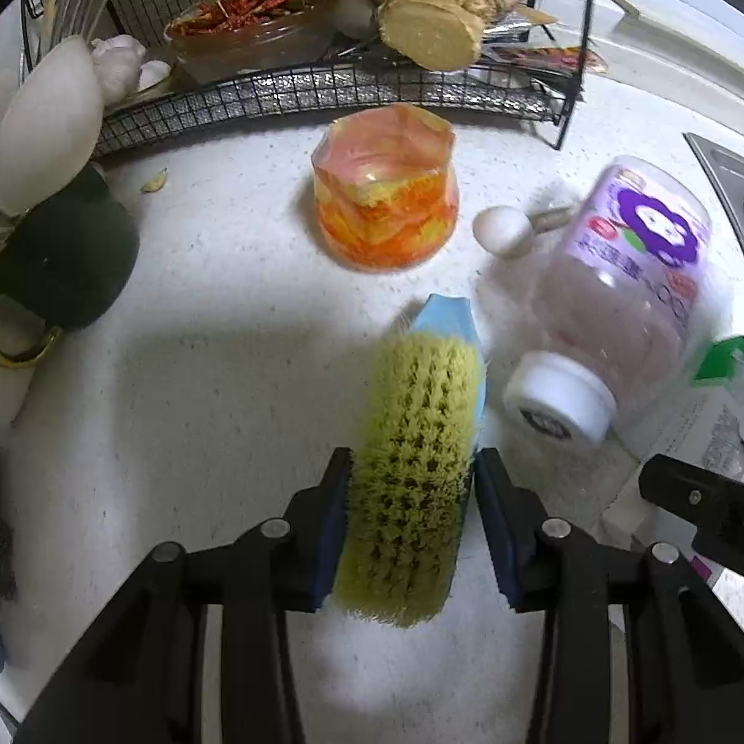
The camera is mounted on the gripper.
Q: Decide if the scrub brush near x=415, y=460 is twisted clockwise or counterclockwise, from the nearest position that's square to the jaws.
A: CW
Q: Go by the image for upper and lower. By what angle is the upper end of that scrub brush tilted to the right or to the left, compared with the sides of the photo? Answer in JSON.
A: {"direction": "right", "degrees": 11}
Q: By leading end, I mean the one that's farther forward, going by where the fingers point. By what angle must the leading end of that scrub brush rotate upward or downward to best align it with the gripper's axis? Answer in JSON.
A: {"turn": "down", "degrees": 57}
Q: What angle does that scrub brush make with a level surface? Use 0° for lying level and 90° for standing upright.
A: 1°
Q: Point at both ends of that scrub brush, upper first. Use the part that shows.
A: x=444, y=295 and x=383, y=622
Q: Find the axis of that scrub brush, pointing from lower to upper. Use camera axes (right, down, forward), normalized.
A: (0.21, -0.95, 0.24)
